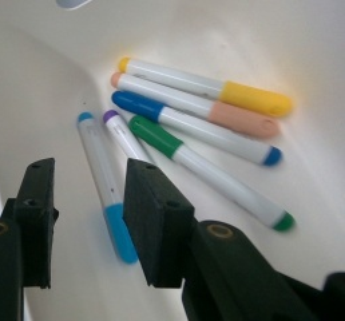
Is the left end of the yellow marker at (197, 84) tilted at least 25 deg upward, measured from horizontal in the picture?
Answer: No
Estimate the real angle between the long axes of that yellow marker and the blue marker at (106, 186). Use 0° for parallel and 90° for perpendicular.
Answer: 47 deg
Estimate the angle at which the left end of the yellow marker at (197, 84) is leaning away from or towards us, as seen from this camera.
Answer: Away from us by 8 deg
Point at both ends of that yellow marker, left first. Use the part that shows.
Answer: (119, 64) and (291, 109)
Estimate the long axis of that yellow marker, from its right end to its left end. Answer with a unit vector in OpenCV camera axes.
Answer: (-0.92, -0.37, 0.11)
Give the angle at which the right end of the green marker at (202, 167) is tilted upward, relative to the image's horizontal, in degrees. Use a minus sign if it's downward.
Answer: -35
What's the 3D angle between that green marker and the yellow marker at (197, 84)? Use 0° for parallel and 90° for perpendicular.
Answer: 15 deg
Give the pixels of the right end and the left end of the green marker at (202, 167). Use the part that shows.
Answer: (289, 227) and (132, 119)
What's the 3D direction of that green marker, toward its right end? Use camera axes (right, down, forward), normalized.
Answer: (0.80, 0.60, -0.05)
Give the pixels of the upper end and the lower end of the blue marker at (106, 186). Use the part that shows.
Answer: (84, 112) and (129, 264)
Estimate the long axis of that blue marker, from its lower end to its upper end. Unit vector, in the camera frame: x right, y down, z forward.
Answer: (-0.34, -0.89, 0.29)
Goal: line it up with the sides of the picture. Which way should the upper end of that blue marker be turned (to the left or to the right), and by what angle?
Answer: Turn it to the right by 16 deg
